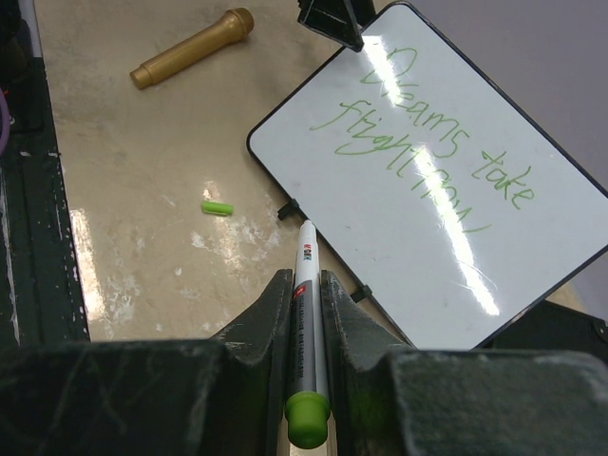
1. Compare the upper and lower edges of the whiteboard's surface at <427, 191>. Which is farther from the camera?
The upper edge
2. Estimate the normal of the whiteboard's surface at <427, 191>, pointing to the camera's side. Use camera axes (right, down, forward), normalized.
x=-0.23, y=-0.08, z=-0.97
